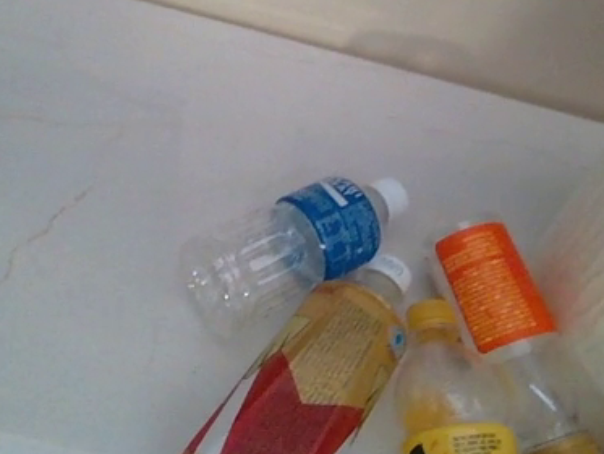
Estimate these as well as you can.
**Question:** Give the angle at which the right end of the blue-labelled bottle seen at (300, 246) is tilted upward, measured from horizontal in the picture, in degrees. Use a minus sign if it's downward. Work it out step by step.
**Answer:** Ends: right (404, 189); left (194, 303)
Result: 29

